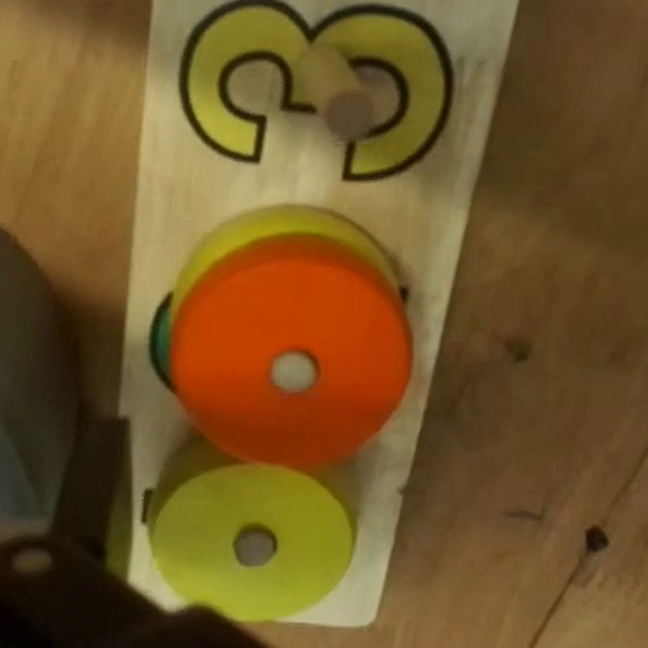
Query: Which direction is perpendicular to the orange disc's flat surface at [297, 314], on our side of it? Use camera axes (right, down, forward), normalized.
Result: x=0.05, y=0.41, z=-0.91
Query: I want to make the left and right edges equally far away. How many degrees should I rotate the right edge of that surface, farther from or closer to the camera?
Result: Turn it 2° closer to the camera
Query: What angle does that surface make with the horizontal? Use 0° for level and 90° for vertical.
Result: 3°
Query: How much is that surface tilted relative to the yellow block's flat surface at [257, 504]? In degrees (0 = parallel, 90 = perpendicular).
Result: 2°
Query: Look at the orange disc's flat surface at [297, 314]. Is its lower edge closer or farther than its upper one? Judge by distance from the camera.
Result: Farther
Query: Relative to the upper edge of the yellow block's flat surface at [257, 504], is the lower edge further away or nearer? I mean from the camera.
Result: Further away
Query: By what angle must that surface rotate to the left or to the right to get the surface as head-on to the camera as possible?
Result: Turn it 1° left
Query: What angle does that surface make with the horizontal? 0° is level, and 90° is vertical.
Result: 1°
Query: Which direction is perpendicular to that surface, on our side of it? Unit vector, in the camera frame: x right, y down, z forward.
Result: x=0.07, y=0.44, z=-0.90
